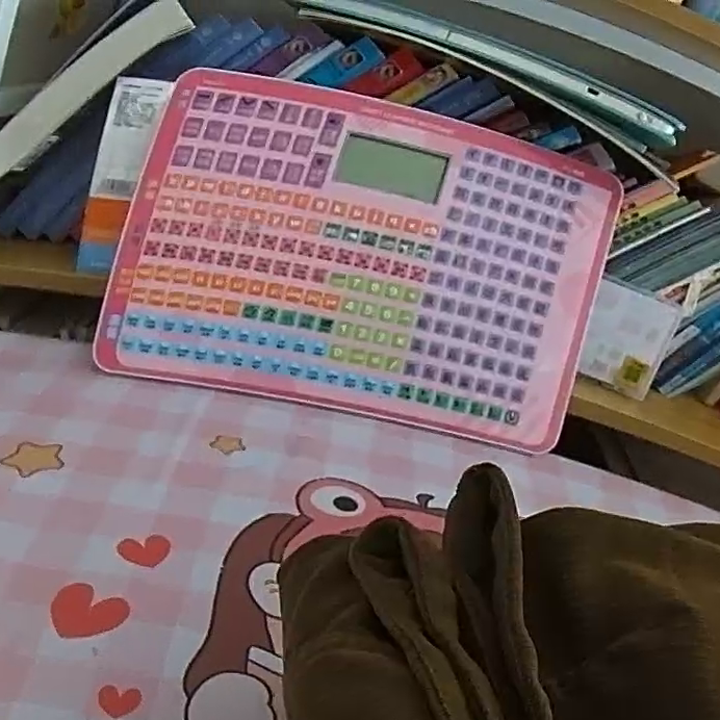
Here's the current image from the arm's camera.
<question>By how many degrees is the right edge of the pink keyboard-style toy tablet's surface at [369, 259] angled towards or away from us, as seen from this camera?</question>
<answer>Away from us by 7 degrees.</answer>
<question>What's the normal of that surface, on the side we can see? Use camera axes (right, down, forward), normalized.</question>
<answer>[0.12, -0.07, -0.99]</answer>
